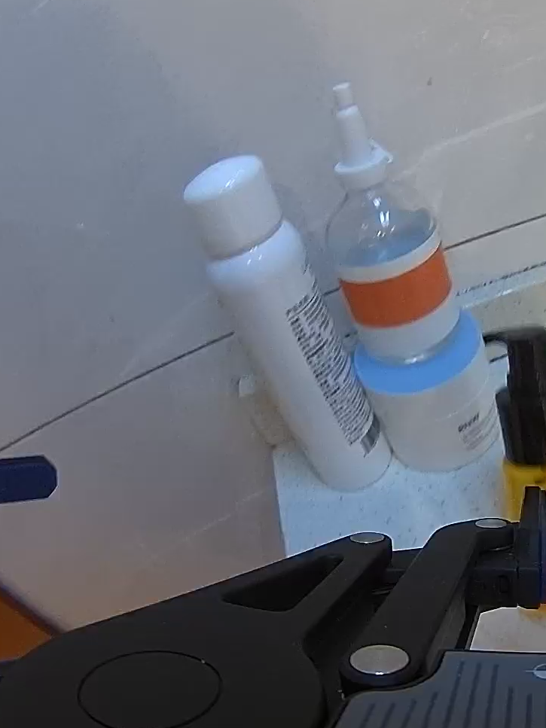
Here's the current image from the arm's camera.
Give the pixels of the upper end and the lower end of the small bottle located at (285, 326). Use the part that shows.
(220, 161) and (365, 486)
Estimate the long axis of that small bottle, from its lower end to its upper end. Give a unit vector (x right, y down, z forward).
[-0.40, -0.75, -0.53]
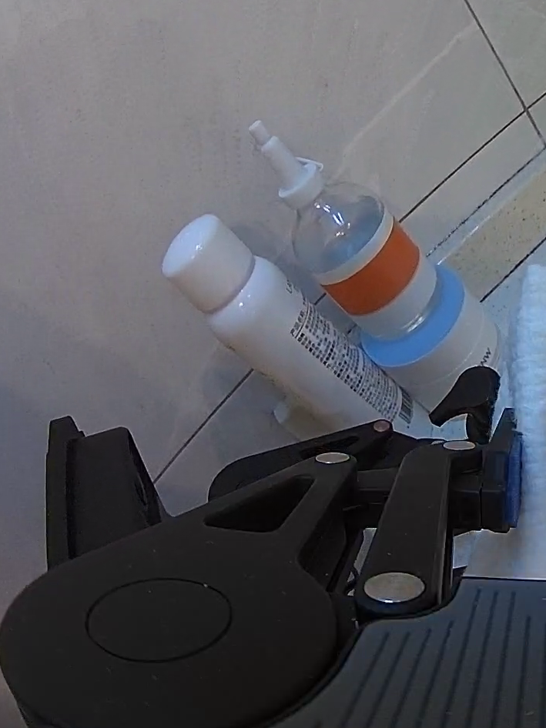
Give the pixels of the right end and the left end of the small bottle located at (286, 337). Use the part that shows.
(403, 432) and (176, 235)
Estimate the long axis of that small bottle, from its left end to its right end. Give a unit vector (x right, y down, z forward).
[0.70, 0.54, 0.47]
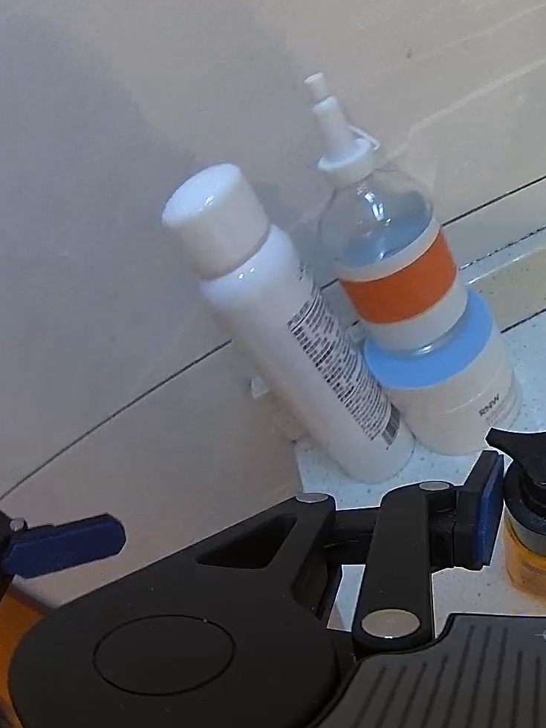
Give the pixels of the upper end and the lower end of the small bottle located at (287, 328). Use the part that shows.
(193, 175) and (394, 473)
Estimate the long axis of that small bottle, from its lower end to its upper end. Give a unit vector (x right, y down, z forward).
[-0.51, -0.65, -0.56]
